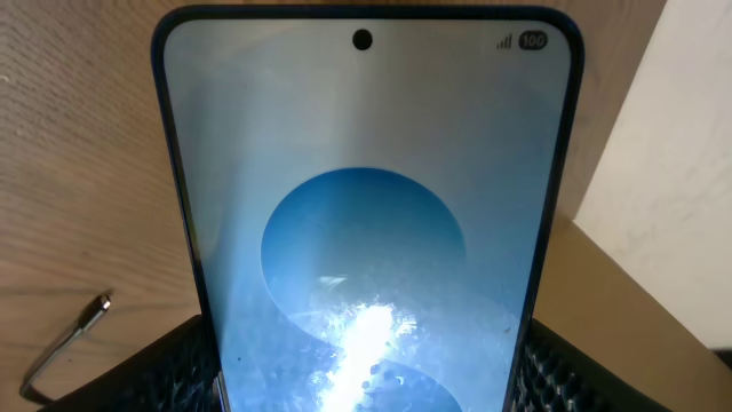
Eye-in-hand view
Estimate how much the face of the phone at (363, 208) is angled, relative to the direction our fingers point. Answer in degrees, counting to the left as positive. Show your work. Normal (right, down, forward): [-0.05, 0.36, -0.93]
Fingers: [0.01, -0.44, 0.90]
Result: 2
